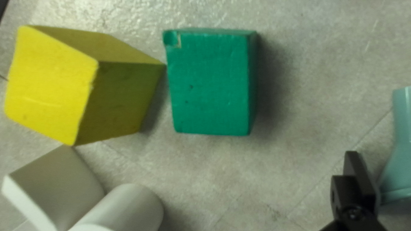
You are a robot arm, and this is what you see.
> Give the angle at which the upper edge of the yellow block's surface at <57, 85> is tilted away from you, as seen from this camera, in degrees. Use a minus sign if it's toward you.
-16
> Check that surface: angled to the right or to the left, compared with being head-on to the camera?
to the left
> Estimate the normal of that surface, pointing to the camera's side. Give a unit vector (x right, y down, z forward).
[-0.25, 0.28, -0.93]
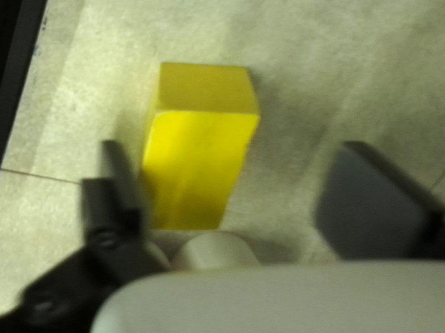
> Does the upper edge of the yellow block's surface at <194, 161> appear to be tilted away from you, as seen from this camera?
no
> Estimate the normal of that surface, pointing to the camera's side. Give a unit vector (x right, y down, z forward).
[0.37, 0.52, -0.77]
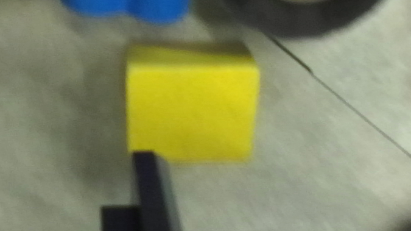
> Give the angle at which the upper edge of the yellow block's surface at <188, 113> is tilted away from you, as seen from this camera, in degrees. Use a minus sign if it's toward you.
-31
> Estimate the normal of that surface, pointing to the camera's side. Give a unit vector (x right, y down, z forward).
[0.08, 0.52, -0.85]
